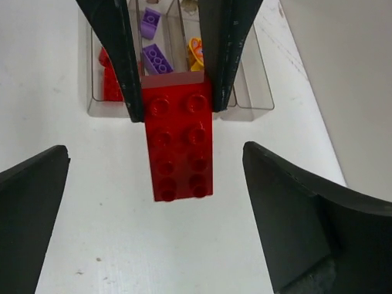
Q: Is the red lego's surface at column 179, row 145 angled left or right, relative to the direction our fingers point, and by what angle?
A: Right by 7°
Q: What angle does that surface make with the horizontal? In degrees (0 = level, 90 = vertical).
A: 48°
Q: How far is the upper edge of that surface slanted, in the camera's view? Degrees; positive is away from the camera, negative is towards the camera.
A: -29
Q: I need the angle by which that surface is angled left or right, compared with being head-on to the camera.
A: Right by 9°
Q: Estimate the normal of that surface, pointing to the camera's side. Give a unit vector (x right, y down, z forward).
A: [0.19, 0.48, -0.86]
